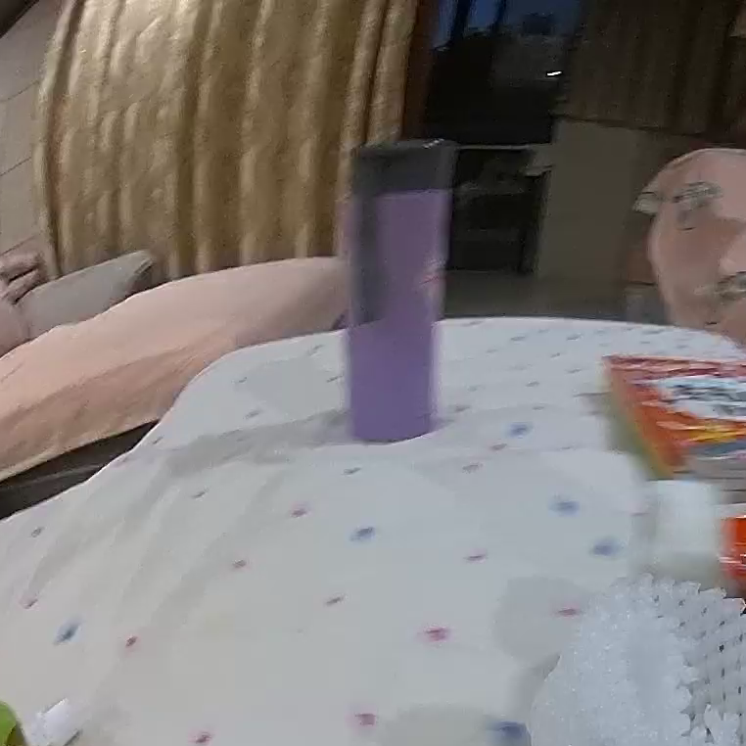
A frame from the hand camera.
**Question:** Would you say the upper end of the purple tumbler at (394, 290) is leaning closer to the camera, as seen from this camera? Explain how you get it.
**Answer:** Ends: upper (402, 142); lower (398, 440)
Axis, lower to upper (right, down, forward): (-0.09, -0.94, -0.34)
Result: yes

